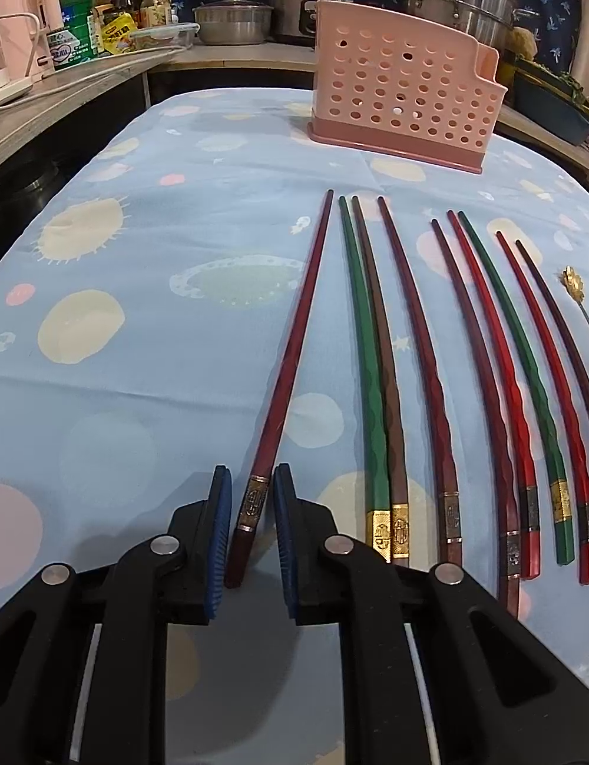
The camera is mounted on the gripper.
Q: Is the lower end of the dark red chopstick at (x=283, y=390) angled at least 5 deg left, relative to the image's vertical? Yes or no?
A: yes
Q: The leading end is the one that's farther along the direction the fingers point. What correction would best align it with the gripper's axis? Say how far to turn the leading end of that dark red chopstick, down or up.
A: turn it down by 45 deg
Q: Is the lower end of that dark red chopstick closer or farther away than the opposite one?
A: closer
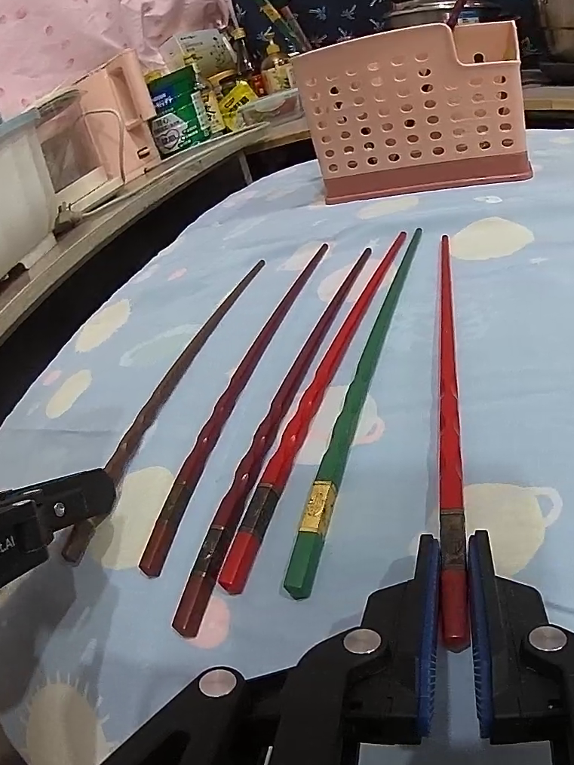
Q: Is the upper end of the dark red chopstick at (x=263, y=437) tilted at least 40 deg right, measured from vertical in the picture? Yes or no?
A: no
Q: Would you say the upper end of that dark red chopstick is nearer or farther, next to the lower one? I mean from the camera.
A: farther
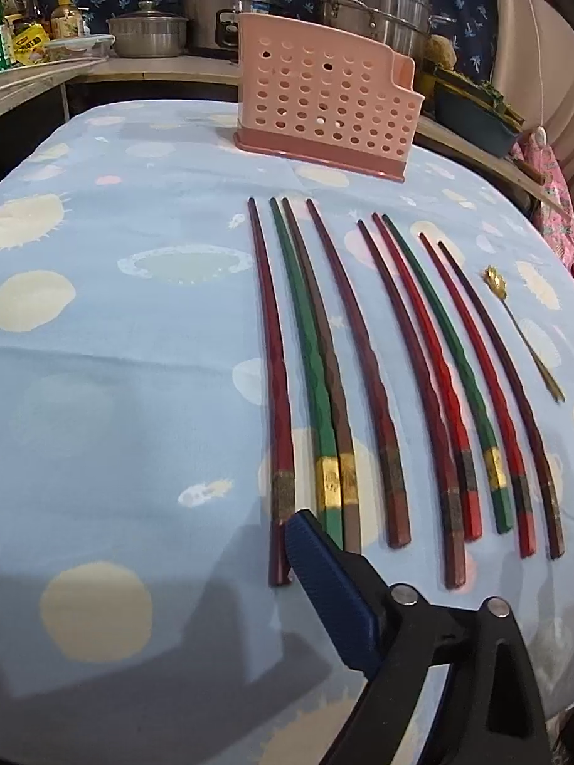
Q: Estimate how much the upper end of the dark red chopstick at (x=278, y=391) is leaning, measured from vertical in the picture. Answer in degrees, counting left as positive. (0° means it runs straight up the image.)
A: 4
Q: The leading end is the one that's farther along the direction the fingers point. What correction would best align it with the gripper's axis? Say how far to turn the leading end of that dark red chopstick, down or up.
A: turn it down by 43 deg
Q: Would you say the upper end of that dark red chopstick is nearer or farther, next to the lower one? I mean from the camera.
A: farther
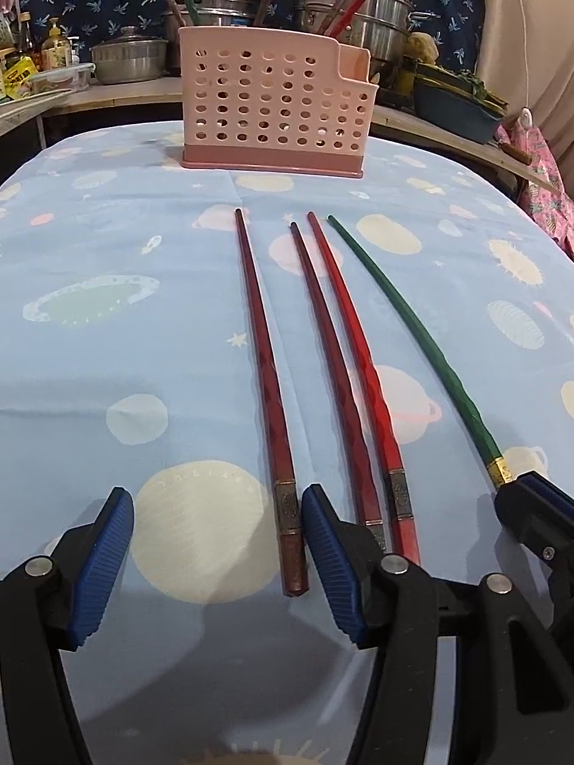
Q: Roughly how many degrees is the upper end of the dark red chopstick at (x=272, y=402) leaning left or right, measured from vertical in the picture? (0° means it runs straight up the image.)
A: left by 9 deg
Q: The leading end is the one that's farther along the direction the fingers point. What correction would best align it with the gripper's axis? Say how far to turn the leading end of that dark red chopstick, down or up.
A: turn it down by 39 deg
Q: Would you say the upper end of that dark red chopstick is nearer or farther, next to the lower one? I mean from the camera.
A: farther
